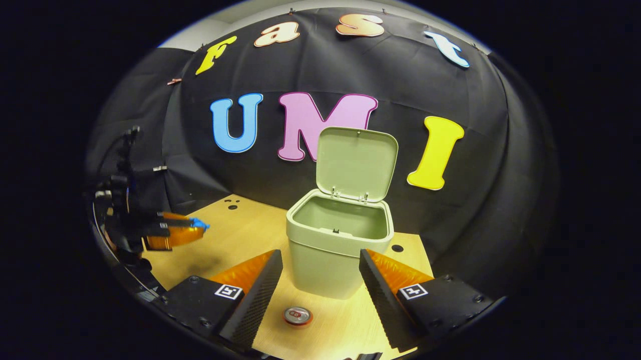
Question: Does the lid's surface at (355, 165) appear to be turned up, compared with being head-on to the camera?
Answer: no

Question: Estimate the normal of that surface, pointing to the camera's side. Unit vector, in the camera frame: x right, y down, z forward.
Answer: (-0.32, 0.32, -0.89)

